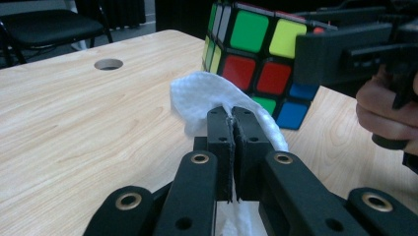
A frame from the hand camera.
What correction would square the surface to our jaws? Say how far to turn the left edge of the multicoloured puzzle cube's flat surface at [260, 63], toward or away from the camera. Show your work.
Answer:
Normal (right, down, forward): x=0.11, y=0.49, z=-0.86
Line between the fingertips: x=1.00, y=0.00, z=0.00
Result: turn it away from the camera by 7 degrees
